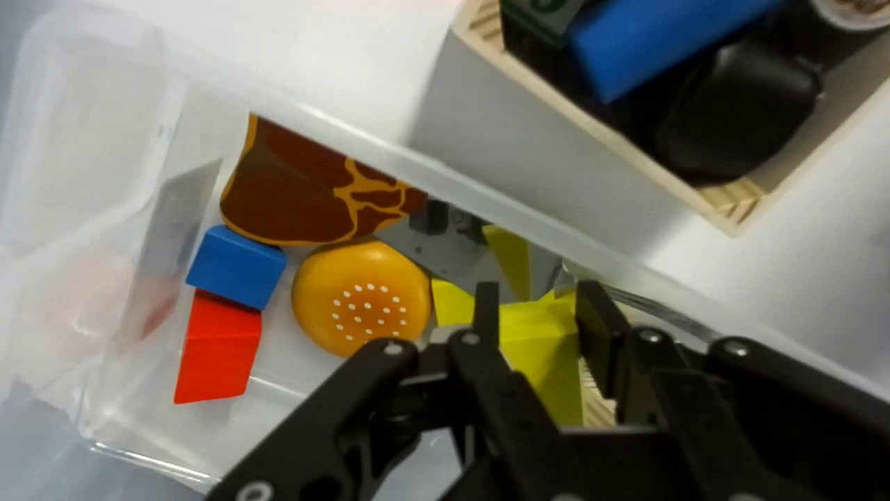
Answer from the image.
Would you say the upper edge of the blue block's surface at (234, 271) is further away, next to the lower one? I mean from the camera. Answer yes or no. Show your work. Normal (right, down, forward): [0.11, 0.34, -0.93]
Result: No.
